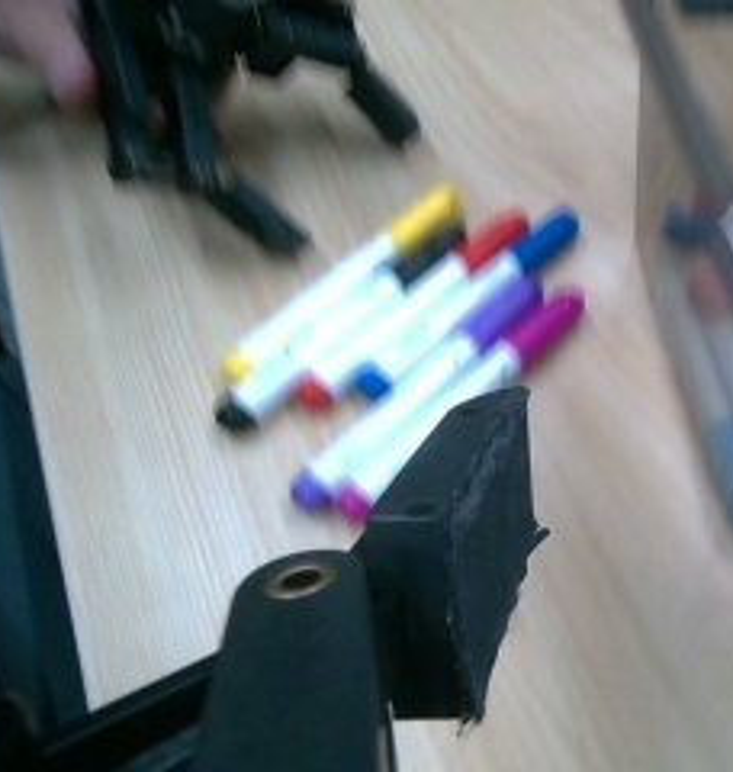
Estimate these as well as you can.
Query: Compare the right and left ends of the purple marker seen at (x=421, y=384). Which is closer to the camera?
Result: the left end
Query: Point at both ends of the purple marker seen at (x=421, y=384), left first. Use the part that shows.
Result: (x=295, y=500) and (x=536, y=279)
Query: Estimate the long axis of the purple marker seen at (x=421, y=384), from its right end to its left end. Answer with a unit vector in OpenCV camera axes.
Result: [-0.70, 0.65, -0.30]
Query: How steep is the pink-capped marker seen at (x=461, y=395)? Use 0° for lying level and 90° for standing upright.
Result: 0 deg
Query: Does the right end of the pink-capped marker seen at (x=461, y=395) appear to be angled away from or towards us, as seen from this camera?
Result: away from us
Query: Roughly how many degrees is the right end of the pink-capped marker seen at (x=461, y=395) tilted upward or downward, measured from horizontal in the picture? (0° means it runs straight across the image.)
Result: 39 deg upward
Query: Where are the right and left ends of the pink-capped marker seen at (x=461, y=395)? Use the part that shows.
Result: (x=583, y=297) and (x=329, y=503)
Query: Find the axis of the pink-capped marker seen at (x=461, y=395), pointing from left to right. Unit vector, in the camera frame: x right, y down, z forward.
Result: [0.76, -0.60, 0.26]
